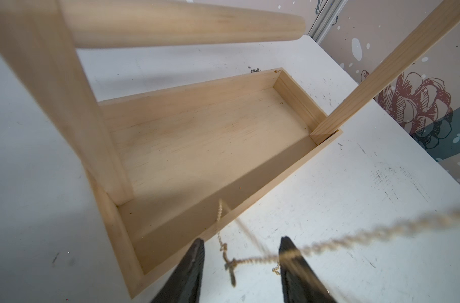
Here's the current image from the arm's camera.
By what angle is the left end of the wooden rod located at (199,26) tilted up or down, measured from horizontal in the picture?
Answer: down by 1 deg
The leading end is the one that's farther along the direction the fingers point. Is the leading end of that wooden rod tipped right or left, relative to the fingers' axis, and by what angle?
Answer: right by 48 deg
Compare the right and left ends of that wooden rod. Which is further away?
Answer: right
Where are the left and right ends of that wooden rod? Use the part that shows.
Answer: (68,28) and (305,25)
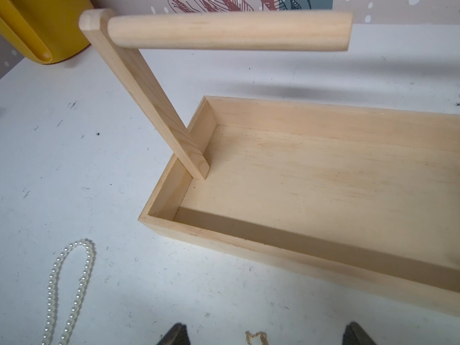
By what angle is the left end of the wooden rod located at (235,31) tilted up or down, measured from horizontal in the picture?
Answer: down by 1 deg
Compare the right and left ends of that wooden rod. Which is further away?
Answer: left
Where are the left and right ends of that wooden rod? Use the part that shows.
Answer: (108,34) and (351,30)
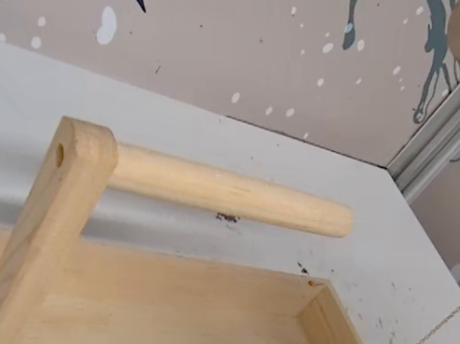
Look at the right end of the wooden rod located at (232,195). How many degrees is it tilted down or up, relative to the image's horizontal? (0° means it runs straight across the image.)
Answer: down by 15 deg
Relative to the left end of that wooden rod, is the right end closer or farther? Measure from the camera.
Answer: farther
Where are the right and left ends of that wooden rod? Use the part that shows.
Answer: (352,227) and (112,163)
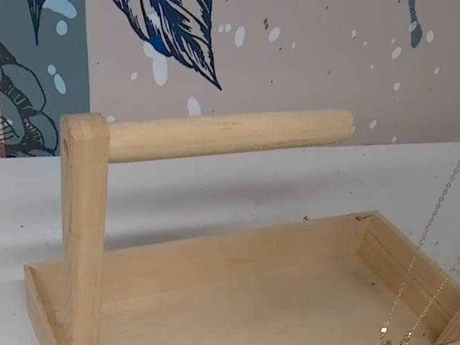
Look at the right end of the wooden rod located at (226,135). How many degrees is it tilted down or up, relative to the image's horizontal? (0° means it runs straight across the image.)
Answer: up by 5 deg
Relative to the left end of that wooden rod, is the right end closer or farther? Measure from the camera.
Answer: farther
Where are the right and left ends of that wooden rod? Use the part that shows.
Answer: (353,125) and (107,145)
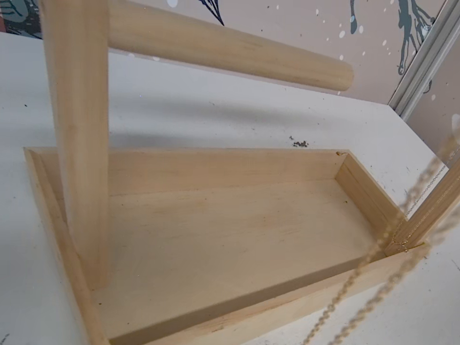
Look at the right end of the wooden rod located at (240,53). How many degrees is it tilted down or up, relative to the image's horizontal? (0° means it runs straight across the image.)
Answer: down by 12 deg
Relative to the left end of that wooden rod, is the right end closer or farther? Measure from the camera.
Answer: farther
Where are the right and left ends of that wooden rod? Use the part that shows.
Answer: (353,77) and (106,23)
